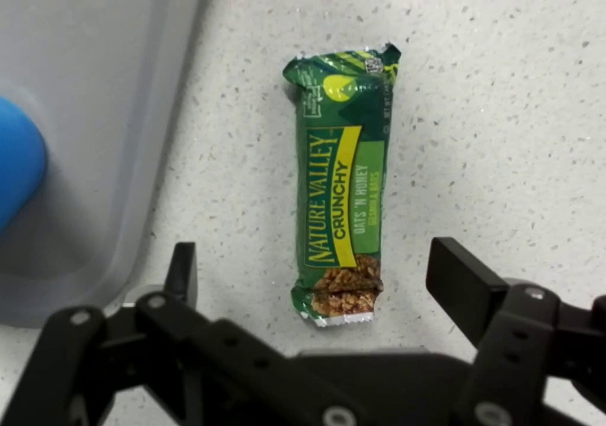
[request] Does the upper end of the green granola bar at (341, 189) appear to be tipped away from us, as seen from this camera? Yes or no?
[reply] no
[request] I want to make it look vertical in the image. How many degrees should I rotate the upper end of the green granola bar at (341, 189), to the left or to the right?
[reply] turn it 2 deg left
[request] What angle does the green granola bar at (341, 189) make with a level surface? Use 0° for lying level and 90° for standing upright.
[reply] 1 deg
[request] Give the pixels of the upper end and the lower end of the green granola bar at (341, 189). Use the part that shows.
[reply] (347, 47) and (336, 327)
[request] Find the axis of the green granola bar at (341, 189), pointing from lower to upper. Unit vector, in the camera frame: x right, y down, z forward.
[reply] x=0.01, y=-0.94, z=-0.35
